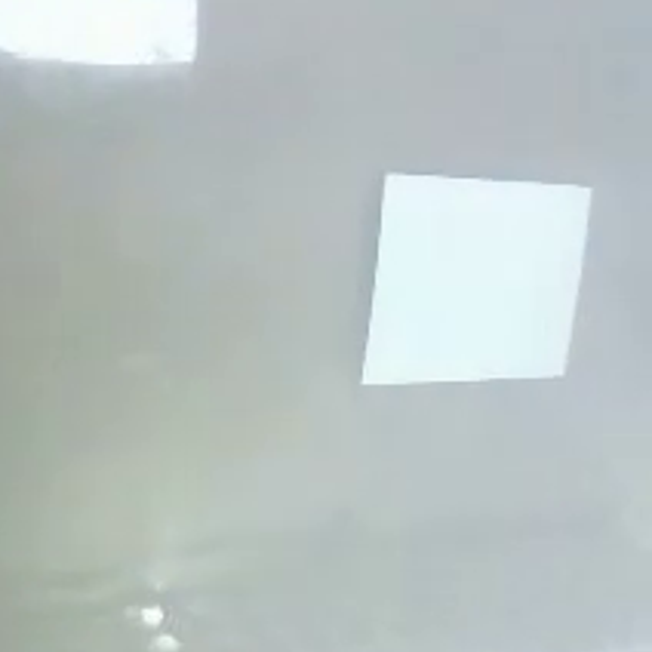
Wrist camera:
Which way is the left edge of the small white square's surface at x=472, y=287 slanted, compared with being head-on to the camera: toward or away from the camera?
Toward
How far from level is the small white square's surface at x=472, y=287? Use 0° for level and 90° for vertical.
3 degrees
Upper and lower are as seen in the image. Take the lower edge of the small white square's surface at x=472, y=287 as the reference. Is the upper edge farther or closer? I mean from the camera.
Closer
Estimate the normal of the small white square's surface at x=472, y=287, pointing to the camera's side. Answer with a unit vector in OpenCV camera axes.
[0.52, 0.32, -0.79]
